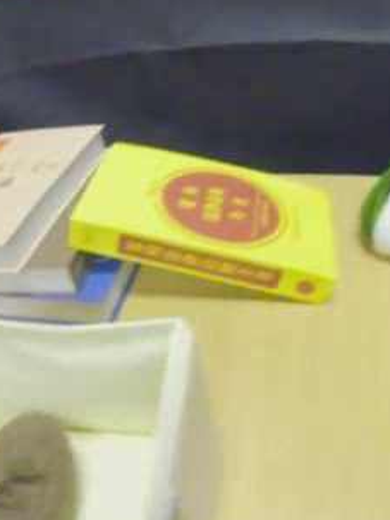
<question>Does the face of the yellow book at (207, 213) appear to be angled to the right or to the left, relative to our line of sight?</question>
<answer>To the right.</answer>
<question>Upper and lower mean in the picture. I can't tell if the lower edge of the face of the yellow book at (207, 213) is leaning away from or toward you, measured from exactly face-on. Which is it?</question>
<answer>Toward me.</answer>
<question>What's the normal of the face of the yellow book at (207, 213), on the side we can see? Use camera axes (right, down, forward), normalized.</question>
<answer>[0.19, -0.72, -0.67]</answer>
